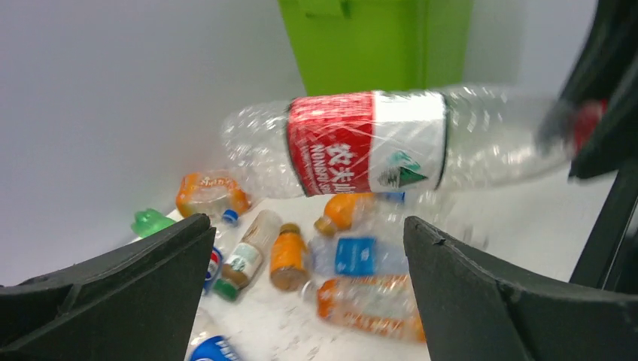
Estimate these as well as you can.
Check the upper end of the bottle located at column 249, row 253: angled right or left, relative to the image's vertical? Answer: Right
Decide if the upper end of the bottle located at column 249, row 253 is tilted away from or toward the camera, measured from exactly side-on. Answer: Away
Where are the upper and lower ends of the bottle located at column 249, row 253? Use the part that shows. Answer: column 273, row 211 and column 224, row 298
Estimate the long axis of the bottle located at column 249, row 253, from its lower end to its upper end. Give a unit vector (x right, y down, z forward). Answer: x=0.35, y=-0.72, z=0.60
